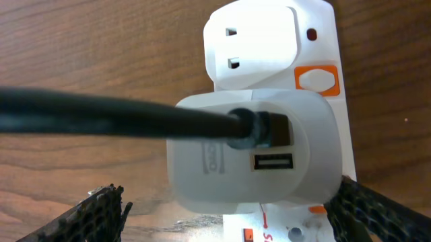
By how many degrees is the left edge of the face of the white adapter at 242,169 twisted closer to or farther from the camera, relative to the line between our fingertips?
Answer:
18 degrees farther from the camera.
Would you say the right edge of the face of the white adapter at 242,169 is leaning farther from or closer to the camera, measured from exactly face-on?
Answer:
Closer to the camera.
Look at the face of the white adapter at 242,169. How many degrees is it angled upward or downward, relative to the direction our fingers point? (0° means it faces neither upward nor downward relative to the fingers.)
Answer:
29 degrees upward.
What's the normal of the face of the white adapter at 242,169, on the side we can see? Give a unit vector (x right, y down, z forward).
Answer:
x=-0.30, y=-0.08, z=-0.95
